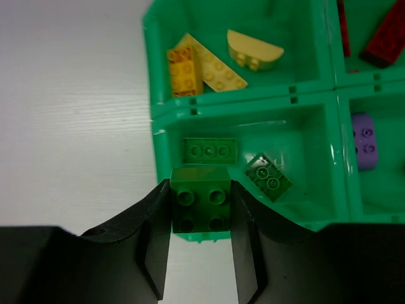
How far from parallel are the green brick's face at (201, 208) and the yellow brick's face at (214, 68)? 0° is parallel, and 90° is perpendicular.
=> 16°
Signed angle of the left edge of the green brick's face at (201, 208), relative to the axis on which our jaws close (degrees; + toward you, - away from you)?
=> 2
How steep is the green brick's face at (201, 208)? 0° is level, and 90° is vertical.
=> 16°
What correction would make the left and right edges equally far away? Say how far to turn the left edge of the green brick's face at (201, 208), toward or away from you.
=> Turn it away from me by 1°
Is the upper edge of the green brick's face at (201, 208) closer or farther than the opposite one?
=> Closer
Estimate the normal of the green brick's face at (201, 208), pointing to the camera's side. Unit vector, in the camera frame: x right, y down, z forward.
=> [0.03, 0.22, -0.97]
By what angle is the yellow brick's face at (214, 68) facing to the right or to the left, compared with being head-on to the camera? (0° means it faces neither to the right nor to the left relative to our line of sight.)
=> Left by 4°
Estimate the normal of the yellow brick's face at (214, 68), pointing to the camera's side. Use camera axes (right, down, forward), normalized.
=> [-0.10, -0.02, -0.99]
